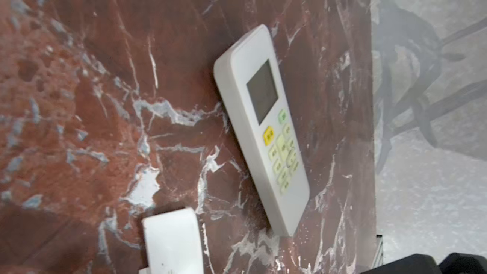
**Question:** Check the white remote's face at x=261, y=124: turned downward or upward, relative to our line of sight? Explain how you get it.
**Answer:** Normal (right, down, forward): (0.83, -0.14, -0.53)
Result: Up.

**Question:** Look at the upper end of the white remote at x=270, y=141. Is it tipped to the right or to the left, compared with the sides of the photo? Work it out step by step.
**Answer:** Ends: upper x=238, y=37; lower x=297, y=234
Result: Left.

